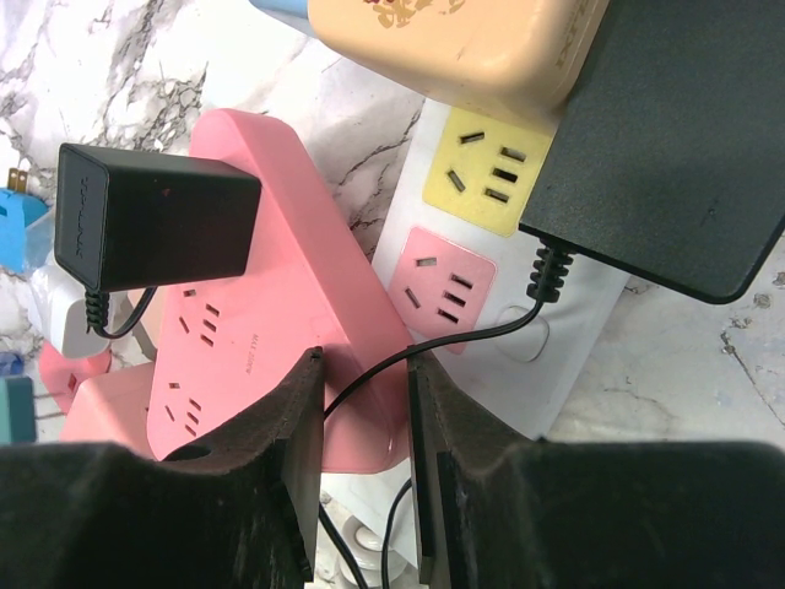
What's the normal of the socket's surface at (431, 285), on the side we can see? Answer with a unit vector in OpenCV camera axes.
x=-0.52, y=0.15, z=-0.84
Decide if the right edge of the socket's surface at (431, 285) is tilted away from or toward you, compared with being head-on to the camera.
Toward
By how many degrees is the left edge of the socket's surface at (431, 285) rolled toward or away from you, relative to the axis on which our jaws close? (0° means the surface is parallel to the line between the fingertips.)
Away by 30 degrees
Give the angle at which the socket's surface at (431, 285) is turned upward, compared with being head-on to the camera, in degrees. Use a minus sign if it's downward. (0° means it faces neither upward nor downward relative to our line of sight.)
-9
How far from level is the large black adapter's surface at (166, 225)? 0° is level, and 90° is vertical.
85 degrees
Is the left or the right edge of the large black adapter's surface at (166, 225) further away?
Right
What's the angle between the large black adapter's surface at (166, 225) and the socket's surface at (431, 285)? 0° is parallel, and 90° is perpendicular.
86 degrees
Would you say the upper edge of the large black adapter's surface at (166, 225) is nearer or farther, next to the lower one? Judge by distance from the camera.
Nearer
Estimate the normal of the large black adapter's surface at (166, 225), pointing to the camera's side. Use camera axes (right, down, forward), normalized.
x=0.78, y=0.38, z=-0.50
